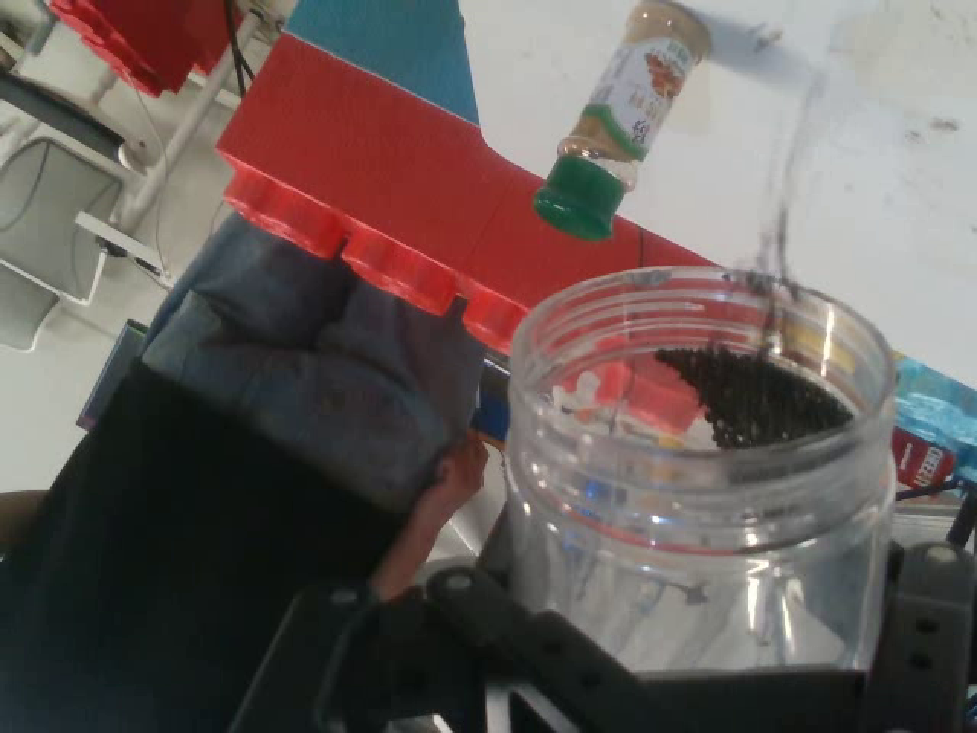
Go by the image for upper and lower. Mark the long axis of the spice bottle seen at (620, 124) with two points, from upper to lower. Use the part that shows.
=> (681, 7) and (564, 232)
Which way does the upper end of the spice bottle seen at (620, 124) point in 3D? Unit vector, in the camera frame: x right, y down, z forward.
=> (0.46, -0.89, 0.06)
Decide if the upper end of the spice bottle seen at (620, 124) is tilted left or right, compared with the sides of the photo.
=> right
